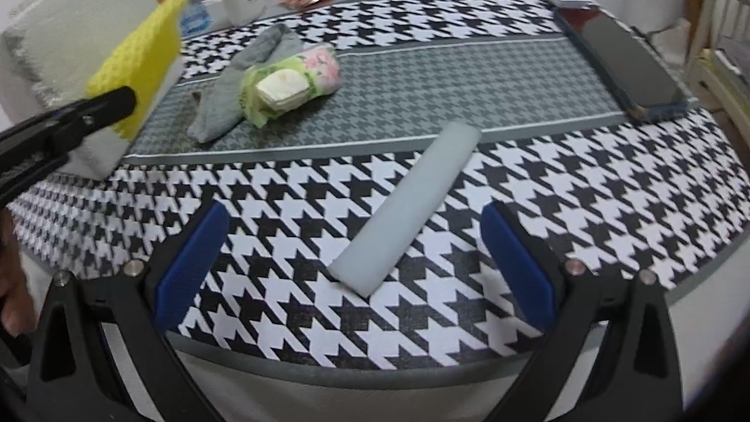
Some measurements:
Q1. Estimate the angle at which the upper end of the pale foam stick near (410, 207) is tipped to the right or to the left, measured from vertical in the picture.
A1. 37 degrees to the right

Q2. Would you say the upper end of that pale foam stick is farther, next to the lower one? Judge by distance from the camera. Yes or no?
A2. Yes

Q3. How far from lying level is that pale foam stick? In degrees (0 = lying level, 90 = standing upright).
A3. 0 degrees

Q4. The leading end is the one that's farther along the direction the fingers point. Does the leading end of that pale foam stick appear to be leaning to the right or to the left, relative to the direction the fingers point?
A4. To the right

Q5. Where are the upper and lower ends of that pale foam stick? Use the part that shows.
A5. (468, 122) and (345, 286)

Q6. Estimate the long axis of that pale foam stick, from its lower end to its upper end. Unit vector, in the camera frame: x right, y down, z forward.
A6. [0.60, -0.73, 0.34]

